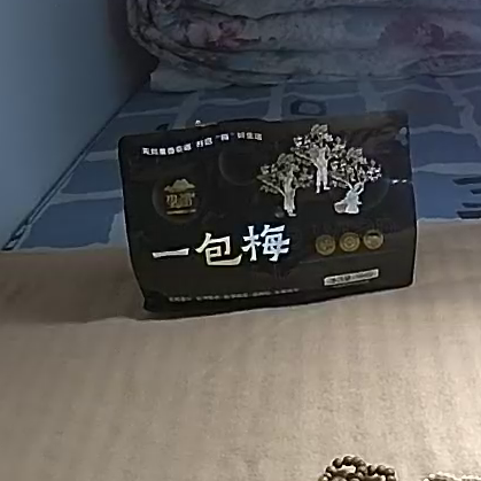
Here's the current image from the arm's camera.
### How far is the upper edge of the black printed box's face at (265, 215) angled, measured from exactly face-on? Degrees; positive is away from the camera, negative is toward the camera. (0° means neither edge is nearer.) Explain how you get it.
Normal (right, down, forward): x=0.01, y=0.19, z=-0.98
Result: -9

